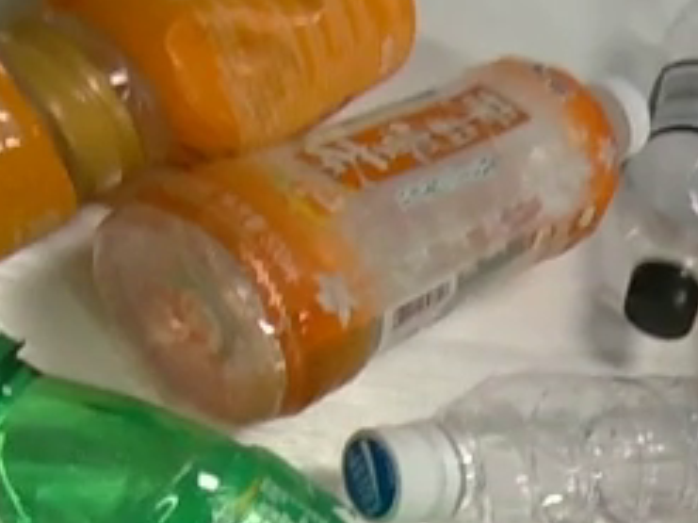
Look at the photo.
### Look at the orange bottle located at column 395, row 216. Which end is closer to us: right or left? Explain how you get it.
Ends: right column 641, row 94; left column 135, row 346
Axis, left to right (right, down, forward): (0.68, -0.39, 0.62)
Result: the left end

